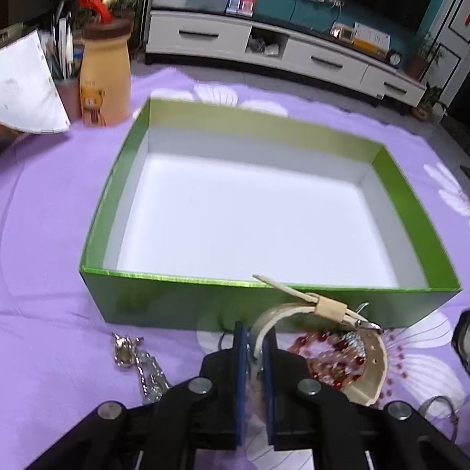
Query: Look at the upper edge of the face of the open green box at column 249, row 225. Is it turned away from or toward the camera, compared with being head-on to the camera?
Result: away from the camera
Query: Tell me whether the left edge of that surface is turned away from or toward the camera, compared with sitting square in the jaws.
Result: toward the camera
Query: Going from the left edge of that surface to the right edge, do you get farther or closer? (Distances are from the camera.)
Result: farther
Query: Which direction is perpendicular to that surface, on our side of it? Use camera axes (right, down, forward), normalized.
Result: x=0.19, y=-0.61, z=-0.77
